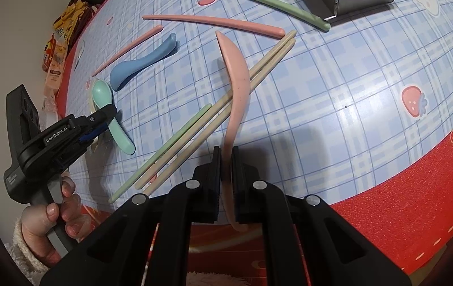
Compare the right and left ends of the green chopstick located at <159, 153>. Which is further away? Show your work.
Ends: left <109, 202>; right <211, 104>
Axis, right to left (right, down, forward): (-0.72, 0.59, 0.36)
Result: left
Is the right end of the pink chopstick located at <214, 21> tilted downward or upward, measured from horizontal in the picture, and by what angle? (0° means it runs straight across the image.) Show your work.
Ends: right <285, 34>; left <142, 17>
Result: down by 7 deg
